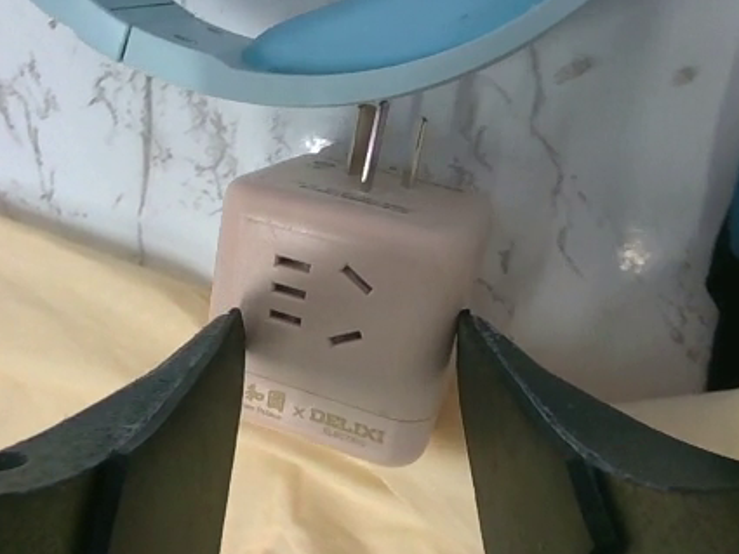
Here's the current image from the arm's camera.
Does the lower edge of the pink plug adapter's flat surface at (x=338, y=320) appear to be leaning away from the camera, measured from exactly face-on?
Yes.
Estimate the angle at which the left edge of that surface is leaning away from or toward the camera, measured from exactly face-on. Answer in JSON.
{"direction": "away", "degrees": 18}
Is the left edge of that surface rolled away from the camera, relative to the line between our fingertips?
Yes.
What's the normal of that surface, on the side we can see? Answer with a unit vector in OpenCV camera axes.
x=-0.24, y=0.27, z=-0.93
